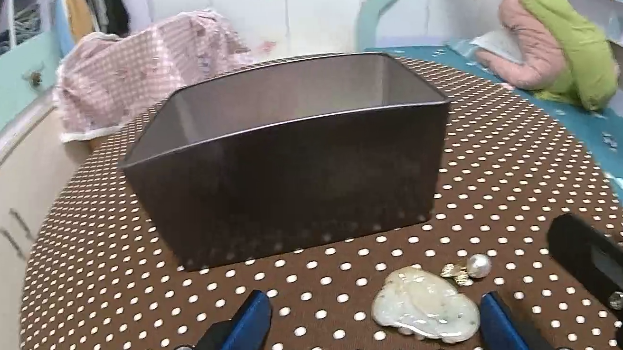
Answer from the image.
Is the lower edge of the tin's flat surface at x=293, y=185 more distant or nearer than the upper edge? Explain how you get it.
Normal (right, down, forward): x=0.11, y=0.57, z=-0.82
Result: more distant
